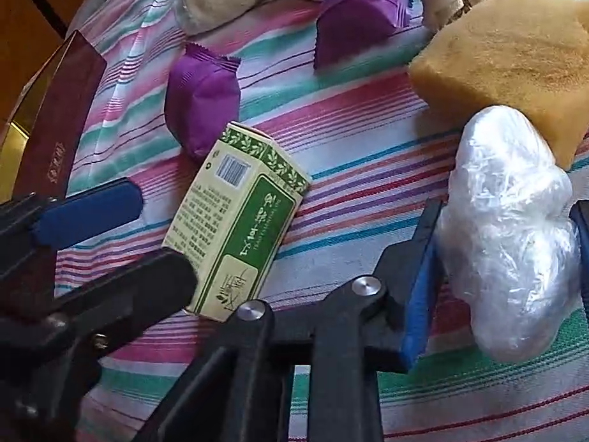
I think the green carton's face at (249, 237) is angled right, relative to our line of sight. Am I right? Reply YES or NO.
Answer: YES
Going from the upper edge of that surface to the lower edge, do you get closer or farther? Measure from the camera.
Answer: farther
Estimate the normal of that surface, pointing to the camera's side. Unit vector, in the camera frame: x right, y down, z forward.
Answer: [0.70, 0.29, -0.65]
